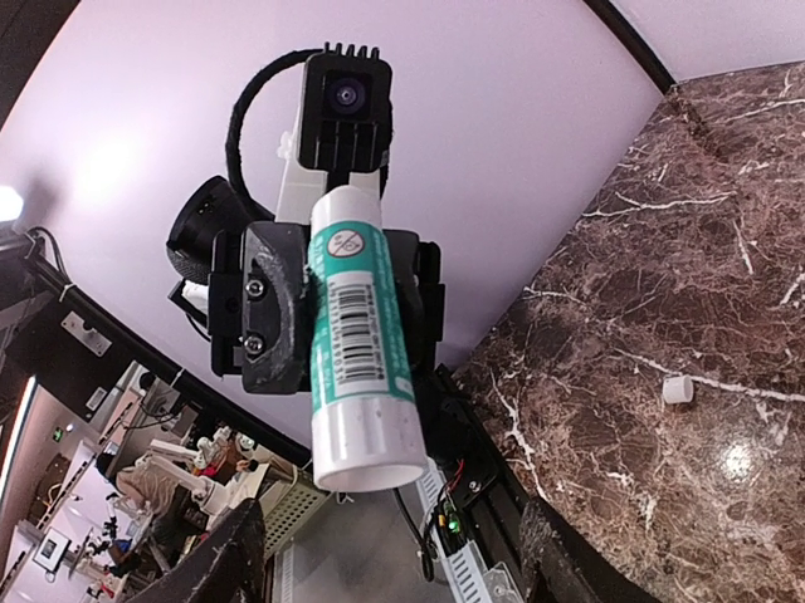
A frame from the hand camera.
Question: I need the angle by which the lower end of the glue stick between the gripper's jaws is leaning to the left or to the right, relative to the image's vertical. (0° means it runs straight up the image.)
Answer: Right by 6°

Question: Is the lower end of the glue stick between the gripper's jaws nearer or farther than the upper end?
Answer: Nearer

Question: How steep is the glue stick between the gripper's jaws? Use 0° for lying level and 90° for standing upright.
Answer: 24°

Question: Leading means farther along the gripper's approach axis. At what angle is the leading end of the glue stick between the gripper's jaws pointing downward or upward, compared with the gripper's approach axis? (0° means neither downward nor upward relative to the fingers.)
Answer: Up by 29°

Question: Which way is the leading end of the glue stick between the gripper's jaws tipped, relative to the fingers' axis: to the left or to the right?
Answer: Left

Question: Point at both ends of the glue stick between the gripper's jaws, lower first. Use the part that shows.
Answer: x=374, y=490 and x=342, y=186

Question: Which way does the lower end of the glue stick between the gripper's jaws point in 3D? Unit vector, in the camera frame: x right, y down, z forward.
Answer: x=0.15, y=0.80, z=-0.58

